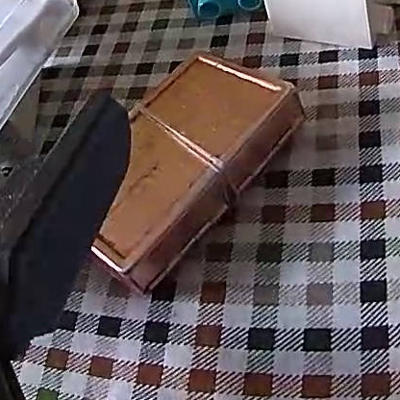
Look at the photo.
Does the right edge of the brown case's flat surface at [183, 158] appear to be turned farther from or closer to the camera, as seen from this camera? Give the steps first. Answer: Normal (right, down, forward): x=-0.32, y=-0.54, z=-0.78
Result: Closer to the camera
